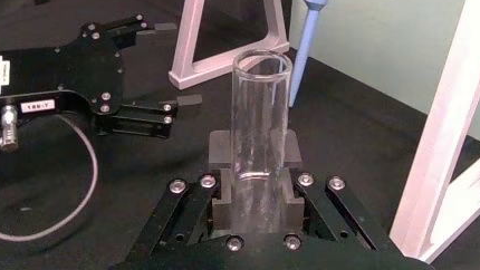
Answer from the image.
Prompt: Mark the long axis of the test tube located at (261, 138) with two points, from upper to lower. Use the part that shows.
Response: (272, 51) and (250, 235)

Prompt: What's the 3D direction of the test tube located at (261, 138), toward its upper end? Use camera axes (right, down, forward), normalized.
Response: x=0.10, y=-0.85, z=-0.52

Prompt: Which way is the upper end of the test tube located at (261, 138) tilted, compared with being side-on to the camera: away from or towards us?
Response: towards

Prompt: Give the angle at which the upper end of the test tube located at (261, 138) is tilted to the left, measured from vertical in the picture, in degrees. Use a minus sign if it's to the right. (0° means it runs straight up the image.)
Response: -7

